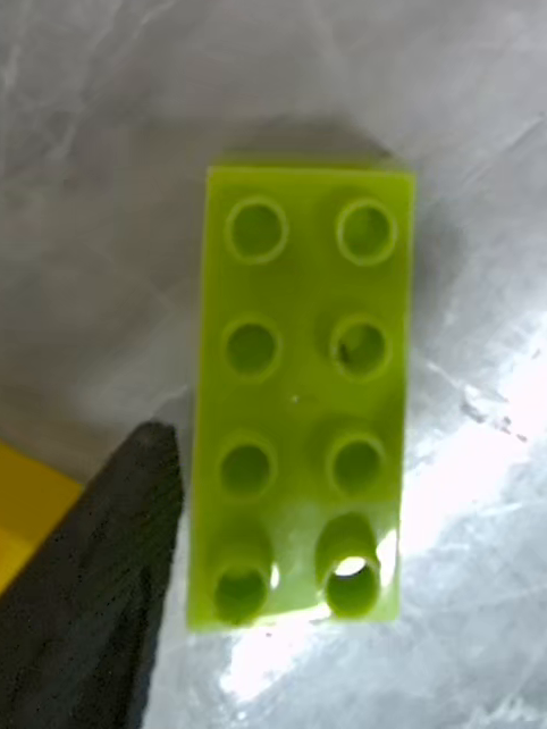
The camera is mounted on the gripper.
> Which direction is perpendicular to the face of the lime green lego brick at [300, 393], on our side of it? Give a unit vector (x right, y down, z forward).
(0.01, 0.33, -0.94)
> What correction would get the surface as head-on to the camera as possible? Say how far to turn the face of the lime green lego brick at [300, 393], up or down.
turn it up by 21°
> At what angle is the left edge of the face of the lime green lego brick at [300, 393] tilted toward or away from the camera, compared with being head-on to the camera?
toward by 3°
